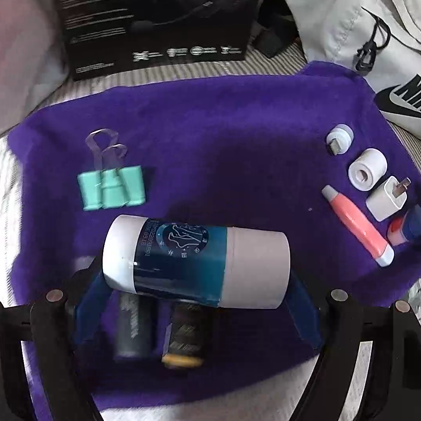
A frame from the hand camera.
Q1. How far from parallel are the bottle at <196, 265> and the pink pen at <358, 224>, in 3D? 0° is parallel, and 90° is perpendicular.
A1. 41 degrees

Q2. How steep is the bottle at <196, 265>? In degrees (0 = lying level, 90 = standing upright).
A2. 3 degrees

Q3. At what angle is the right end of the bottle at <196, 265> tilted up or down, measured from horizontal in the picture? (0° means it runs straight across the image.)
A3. down by 8 degrees

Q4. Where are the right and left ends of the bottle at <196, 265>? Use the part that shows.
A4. <289, 274> and <103, 247>

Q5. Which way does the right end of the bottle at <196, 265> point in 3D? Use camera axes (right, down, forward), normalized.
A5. (0.99, 0.14, 0.01)

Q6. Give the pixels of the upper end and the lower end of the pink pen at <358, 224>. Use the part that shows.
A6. <324, 187> and <390, 263>

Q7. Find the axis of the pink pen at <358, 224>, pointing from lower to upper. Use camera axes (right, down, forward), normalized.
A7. (-0.66, -0.72, 0.21)

